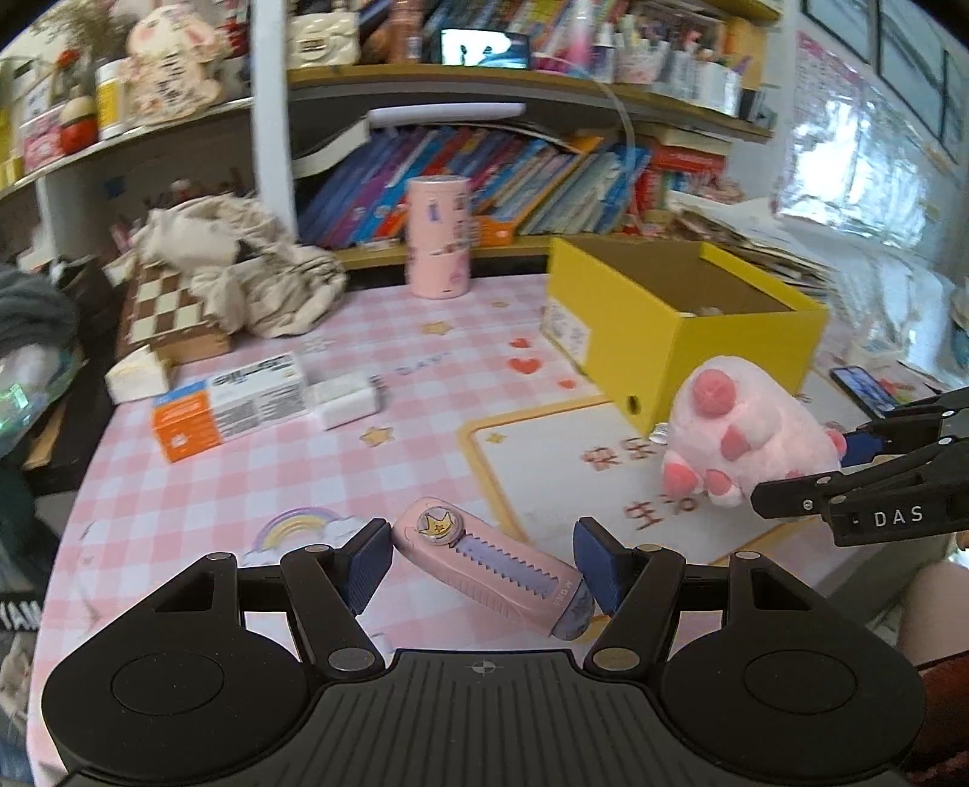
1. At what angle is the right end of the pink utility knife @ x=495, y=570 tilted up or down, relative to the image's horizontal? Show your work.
Ends: right x=592, y=620; left x=399, y=515
Result: Down by 29 degrees.
